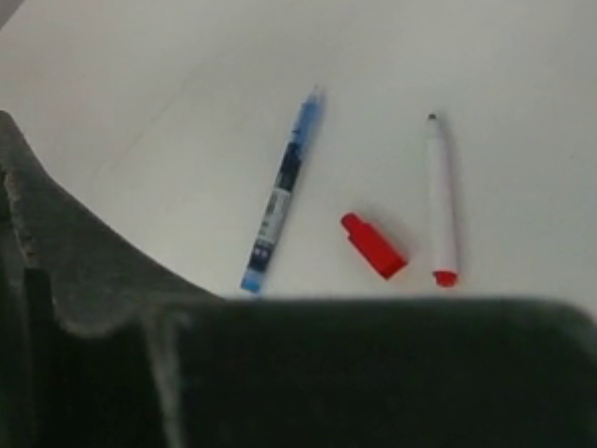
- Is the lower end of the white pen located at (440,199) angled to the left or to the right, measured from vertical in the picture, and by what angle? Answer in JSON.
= {"direction": "right", "degrees": 4}
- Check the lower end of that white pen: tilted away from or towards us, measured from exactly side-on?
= towards
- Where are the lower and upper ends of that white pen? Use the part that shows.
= (447,286) and (435,115)
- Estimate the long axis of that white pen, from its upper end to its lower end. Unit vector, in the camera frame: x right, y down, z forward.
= x=-0.07, y=0.92, z=-0.39
